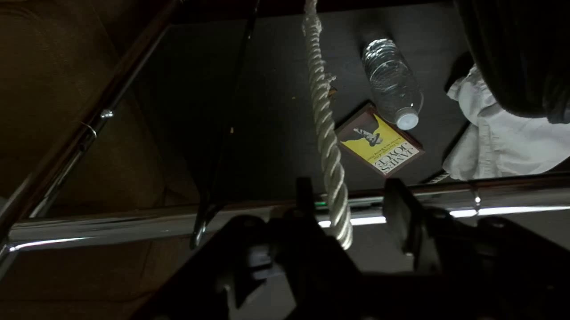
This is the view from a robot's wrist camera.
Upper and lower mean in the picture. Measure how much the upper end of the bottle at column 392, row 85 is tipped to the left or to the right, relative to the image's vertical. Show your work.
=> Ends: upper column 374, row 40; lower column 410, row 128
Result: left by 22 deg
